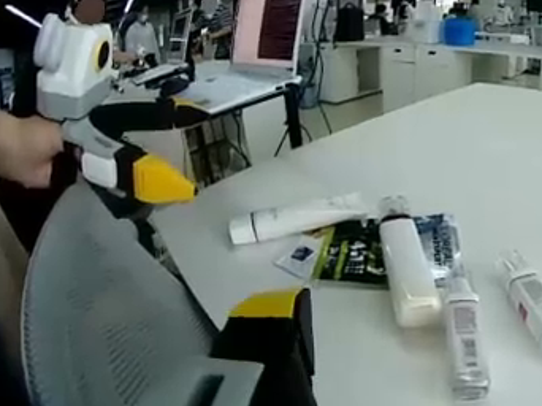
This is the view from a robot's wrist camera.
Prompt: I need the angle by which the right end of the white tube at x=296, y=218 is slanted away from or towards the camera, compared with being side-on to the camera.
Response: 4 degrees away from the camera

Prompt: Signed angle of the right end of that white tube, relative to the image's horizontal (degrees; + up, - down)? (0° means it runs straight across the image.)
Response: 13

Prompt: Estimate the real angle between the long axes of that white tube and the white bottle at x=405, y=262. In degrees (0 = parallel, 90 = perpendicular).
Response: 71 degrees

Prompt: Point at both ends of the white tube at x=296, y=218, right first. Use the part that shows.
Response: x=365, y=202 and x=229, y=233

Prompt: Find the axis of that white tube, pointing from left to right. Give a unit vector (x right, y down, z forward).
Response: (0.98, -0.21, 0.00)

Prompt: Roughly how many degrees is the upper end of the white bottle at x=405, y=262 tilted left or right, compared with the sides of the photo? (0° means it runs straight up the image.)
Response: 14 degrees left

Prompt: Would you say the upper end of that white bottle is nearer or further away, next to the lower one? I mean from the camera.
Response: Further away

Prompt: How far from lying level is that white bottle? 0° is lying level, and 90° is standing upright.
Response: 3 degrees

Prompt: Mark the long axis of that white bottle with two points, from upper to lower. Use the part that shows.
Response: x=390, y=197 and x=423, y=326

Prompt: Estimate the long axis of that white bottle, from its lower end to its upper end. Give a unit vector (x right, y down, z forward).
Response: (0.21, -0.55, 0.81)

